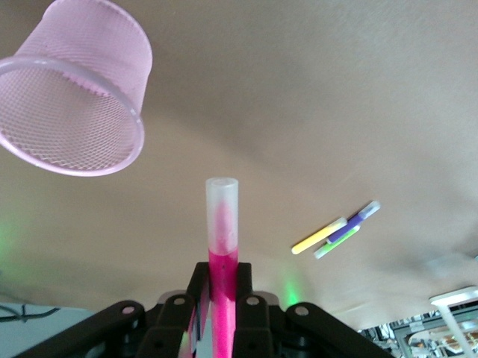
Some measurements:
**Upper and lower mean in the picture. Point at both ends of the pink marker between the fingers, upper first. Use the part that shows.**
x=222, y=177 and x=224, y=357

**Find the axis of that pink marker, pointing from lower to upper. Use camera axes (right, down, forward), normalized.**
x=0.00, y=-0.96, z=-0.26

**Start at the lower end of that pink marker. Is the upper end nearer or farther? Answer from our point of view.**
Nearer

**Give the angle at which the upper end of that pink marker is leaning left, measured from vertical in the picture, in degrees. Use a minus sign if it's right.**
1

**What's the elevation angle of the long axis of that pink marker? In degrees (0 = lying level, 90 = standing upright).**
36°

